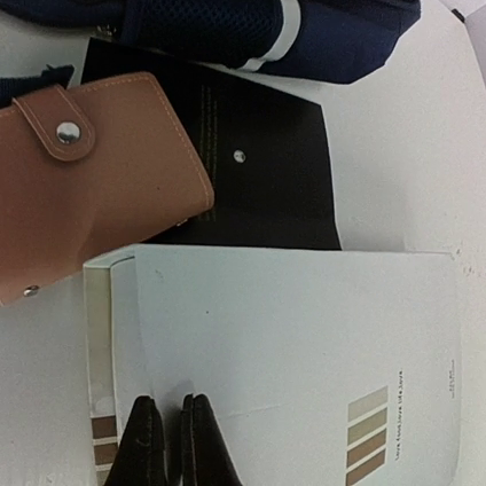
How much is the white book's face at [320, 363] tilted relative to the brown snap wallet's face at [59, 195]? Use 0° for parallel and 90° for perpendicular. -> 9 degrees
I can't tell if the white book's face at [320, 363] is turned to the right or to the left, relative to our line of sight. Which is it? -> right
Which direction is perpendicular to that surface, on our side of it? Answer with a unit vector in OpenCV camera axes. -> (0.61, -0.19, -0.77)
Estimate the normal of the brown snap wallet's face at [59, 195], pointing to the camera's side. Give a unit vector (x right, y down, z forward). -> (0.48, -0.16, -0.86)
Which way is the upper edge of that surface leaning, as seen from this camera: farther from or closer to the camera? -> farther
